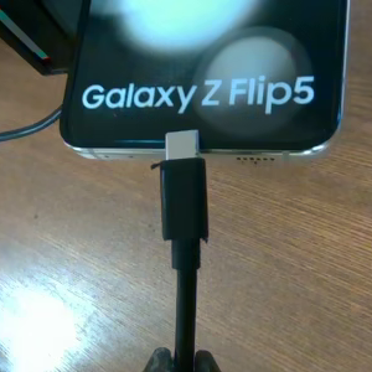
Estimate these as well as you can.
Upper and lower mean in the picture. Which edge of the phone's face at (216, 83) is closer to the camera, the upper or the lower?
Lower.
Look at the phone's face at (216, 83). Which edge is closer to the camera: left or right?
Right.
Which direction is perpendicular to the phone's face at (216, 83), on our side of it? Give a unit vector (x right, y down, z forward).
[-0.29, -0.29, -0.91]
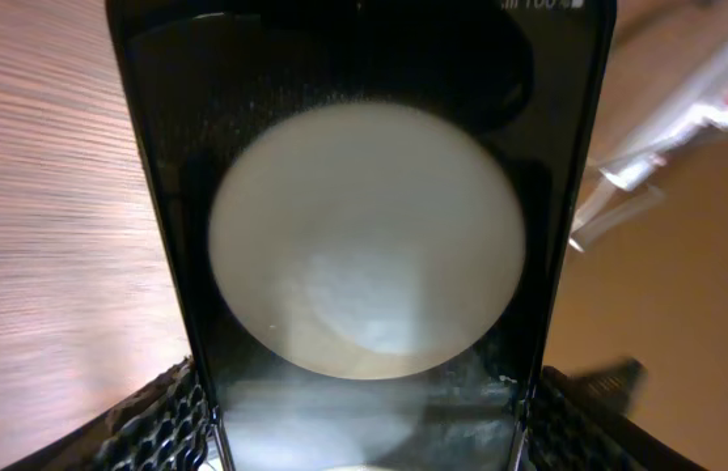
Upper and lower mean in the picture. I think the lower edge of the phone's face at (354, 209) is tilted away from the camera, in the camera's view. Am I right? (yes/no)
Yes.
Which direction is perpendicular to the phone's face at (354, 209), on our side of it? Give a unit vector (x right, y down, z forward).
[-0.02, 0.36, -0.93]
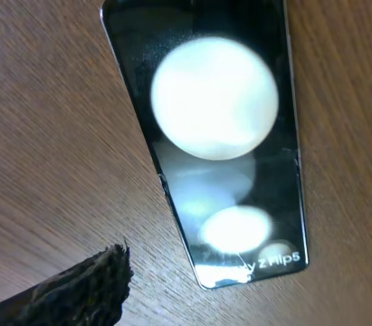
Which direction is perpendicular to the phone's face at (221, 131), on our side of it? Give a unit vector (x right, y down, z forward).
[-0.11, 0.44, -0.89]
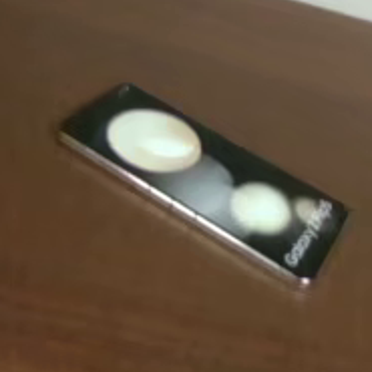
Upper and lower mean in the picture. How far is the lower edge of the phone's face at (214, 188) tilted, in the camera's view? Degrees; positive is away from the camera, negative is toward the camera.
-47
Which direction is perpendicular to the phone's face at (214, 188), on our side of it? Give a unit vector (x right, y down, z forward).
[0.22, -0.71, -0.67]
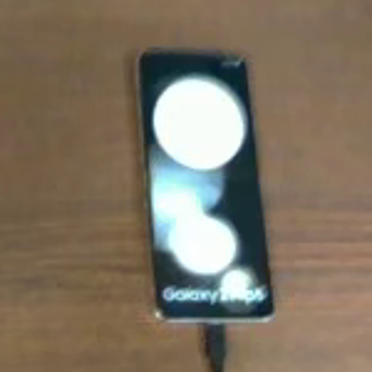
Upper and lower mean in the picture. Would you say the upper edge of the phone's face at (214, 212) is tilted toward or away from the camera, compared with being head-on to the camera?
Away.
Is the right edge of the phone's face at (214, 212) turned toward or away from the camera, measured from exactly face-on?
Away.
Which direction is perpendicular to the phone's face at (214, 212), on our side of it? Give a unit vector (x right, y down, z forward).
[0.34, -0.25, -0.90]
